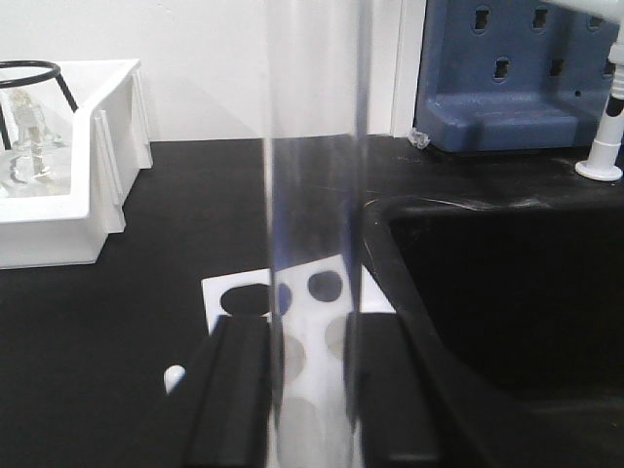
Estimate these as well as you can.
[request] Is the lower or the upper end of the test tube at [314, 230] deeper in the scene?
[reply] the lower end
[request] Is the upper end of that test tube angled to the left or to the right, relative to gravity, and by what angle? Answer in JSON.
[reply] {"direction": "right", "degrees": 1}
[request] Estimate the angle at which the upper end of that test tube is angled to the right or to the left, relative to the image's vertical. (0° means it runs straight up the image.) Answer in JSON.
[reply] {"direction": "right", "degrees": 1}
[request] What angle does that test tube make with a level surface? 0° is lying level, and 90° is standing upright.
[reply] 75°
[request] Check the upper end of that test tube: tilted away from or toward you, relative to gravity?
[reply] away
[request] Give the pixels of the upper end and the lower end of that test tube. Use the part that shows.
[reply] [317, 0] and [311, 467]
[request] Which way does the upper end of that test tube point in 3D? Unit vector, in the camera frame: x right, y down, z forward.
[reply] [0.01, -0.96, -0.28]
